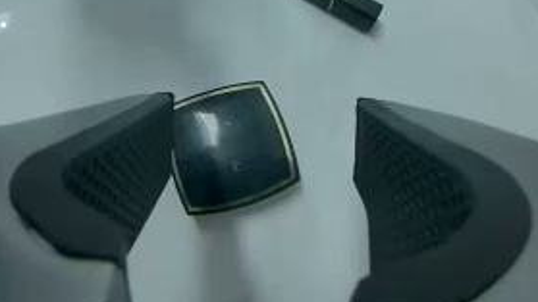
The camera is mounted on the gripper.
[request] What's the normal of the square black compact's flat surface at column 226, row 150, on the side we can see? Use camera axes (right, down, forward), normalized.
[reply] [0.06, -0.13, -0.99]
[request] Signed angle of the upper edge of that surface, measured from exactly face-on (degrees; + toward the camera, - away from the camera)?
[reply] -8
